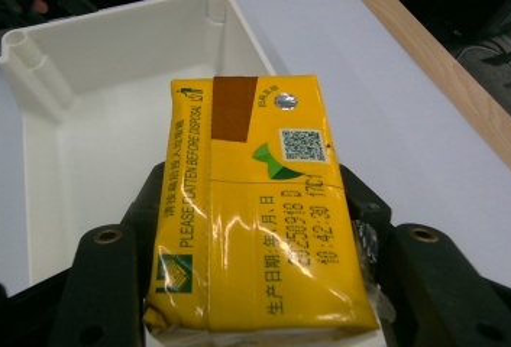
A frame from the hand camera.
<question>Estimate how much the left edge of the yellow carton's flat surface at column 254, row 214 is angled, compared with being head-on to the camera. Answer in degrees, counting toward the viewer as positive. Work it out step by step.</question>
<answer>Normal (right, down, forward): x=0.05, y=-0.49, z=-0.87
Result: 3</answer>
